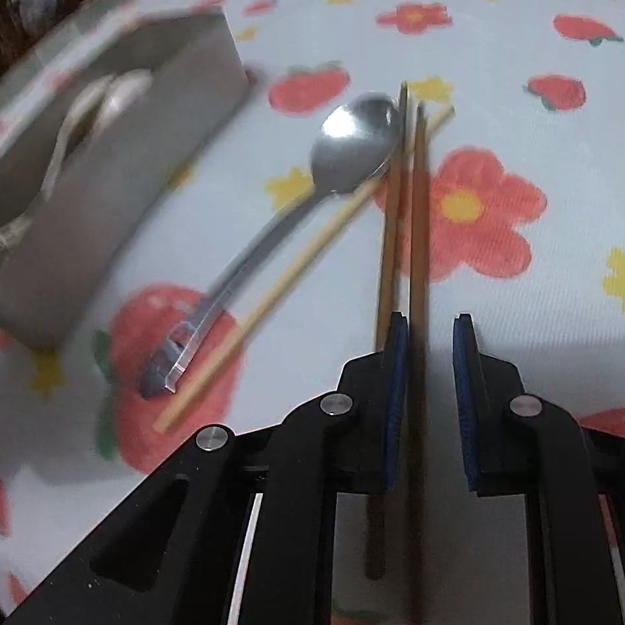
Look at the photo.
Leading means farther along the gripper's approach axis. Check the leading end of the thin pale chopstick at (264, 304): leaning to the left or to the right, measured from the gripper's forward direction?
Right
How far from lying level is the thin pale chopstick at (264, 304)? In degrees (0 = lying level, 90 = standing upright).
0°
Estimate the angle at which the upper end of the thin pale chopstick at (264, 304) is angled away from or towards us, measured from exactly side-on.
5° away
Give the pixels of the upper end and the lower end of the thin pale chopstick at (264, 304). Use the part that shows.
(381, 178) and (158, 434)
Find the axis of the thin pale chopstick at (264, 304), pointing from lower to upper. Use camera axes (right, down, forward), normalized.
(0.64, -0.75, 0.14)
